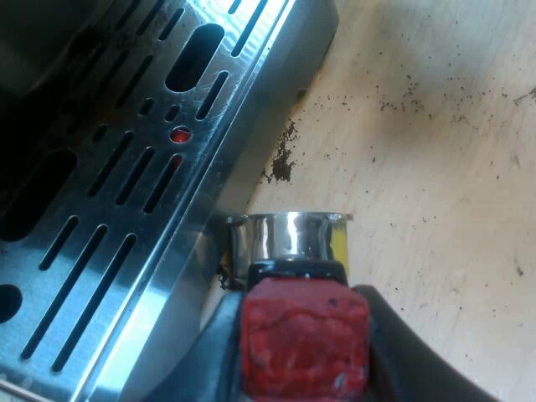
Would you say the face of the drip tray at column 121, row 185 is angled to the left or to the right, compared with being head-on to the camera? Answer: Left.
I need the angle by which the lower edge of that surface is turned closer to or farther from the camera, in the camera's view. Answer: Closer by 35°.
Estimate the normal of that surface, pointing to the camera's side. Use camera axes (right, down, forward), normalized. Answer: x=-0.07, y=-0.52, z=-0.85
